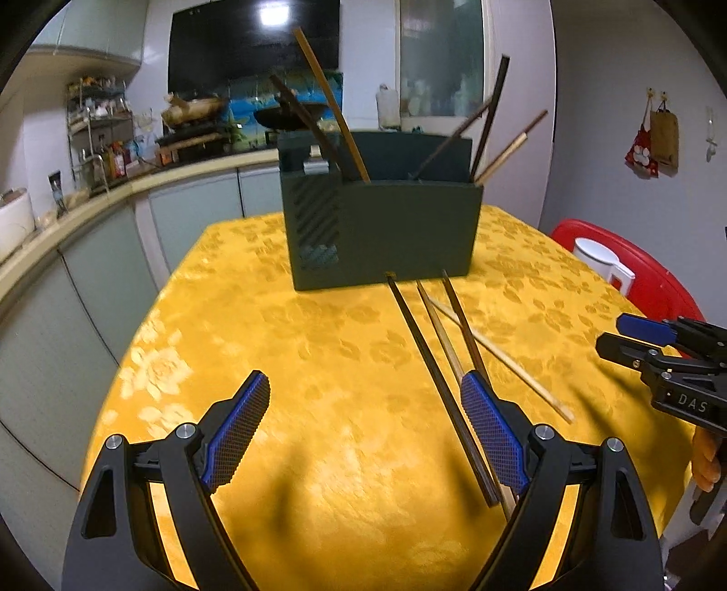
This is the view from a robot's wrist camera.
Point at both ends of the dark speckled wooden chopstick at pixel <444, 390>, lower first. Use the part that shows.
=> <495, 506> and <386, 275>
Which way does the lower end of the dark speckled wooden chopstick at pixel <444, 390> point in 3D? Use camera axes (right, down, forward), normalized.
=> [0.18, 0.54, -0.82]
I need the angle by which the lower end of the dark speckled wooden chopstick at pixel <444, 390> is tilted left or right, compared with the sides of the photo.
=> 25 degrees right.
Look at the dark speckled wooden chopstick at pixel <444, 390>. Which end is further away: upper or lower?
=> The upper end.
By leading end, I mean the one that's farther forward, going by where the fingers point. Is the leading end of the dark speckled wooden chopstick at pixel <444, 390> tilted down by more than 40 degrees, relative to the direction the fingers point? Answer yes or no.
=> No.
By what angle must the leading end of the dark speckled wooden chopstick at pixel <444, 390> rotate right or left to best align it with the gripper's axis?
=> Turn it 11 degrees right.
